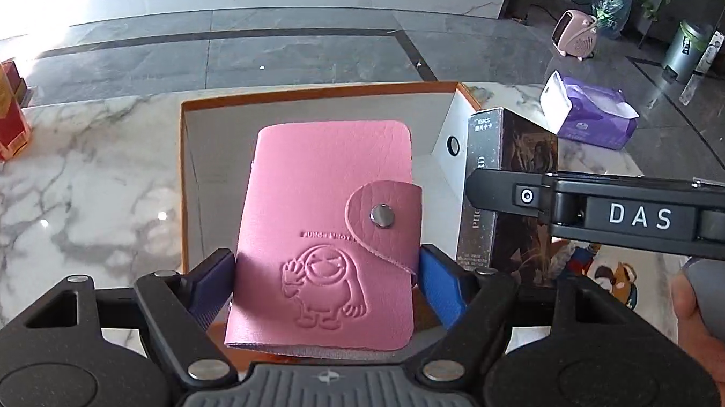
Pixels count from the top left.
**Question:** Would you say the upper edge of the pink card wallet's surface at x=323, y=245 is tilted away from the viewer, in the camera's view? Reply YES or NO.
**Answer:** YES

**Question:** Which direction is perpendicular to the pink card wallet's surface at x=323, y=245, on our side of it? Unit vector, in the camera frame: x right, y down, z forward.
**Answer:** [-0.01, -0.42, -0.91]

